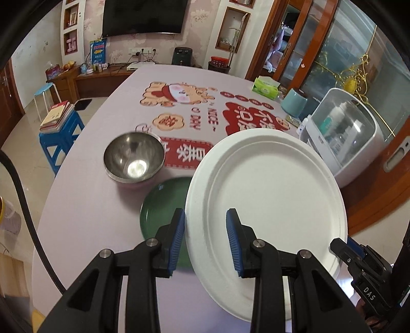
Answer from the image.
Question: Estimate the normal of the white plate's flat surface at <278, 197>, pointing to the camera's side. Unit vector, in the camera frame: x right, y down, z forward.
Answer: (0.12, -0.47, -0.88)

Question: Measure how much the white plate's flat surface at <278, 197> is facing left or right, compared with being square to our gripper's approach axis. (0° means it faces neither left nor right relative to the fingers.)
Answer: Right by 7 deg.

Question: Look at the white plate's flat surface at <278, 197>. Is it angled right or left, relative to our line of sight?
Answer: Right.

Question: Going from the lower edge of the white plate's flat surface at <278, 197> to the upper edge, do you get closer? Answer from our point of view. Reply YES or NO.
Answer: NO

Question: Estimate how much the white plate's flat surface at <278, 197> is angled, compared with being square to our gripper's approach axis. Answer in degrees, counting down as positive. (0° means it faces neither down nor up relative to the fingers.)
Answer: -41

